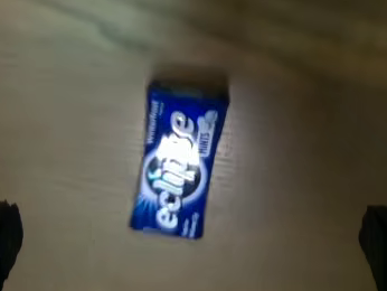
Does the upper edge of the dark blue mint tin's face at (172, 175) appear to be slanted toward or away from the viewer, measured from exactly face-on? Toward the viewer
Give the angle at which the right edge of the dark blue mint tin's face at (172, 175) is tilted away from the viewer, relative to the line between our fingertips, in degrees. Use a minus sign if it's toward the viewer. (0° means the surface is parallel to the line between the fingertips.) -2
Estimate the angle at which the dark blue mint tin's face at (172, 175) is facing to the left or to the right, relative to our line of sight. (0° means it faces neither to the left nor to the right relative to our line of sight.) 6 degrees to the left
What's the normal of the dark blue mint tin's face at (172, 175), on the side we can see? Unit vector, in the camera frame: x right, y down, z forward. [-0.04, 0.35, -0.94]
